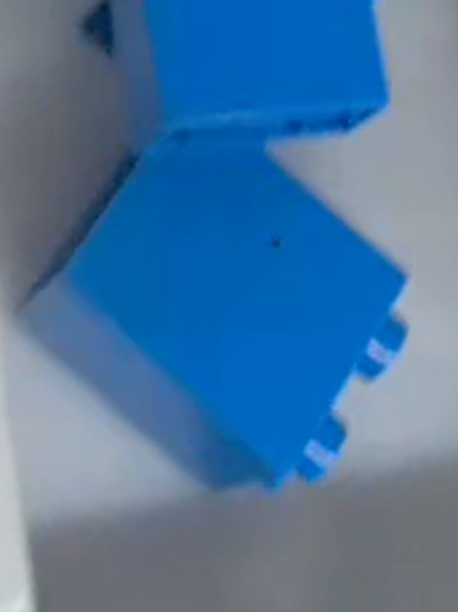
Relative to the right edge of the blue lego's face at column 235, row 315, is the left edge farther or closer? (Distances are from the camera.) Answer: closer
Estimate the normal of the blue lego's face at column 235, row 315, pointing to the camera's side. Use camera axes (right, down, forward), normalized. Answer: x=0.29, y=-0.13, z=-0.95
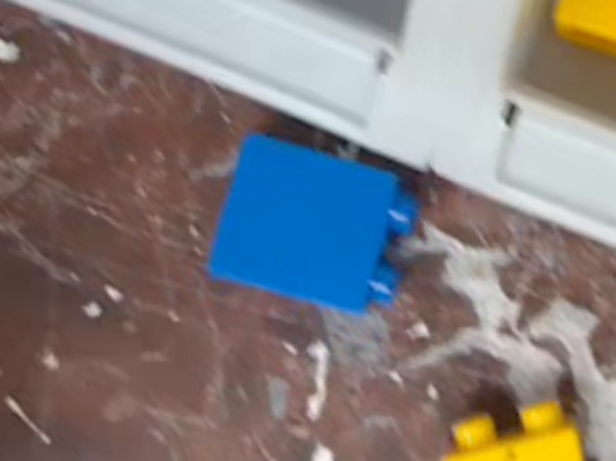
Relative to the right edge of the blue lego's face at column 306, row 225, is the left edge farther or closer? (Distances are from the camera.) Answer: farther
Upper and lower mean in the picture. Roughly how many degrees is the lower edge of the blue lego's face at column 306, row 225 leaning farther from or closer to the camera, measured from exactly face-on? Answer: 0 degrees
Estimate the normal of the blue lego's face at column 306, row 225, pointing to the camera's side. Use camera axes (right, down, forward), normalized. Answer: x=-0.23, y=0.01, z=-0.97
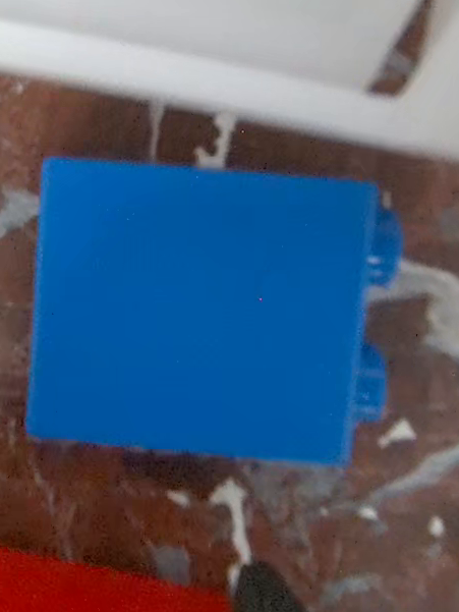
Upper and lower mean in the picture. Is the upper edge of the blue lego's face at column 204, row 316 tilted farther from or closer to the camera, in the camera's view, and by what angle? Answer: closer to the camera by 14 degrees
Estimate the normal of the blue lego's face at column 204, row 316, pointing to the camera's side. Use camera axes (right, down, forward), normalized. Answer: x=0.15, y=0.23, z=-0.96
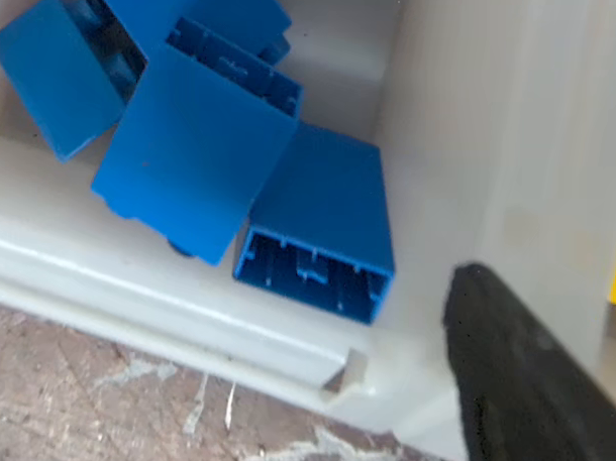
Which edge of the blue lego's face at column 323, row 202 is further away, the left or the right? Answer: the right edge
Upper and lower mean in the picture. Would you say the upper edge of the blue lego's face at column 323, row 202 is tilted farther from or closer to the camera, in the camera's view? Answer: farther from the camera
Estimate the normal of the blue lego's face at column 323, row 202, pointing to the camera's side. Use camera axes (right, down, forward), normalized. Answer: x=0.28, y=-0.70, z=-0.66
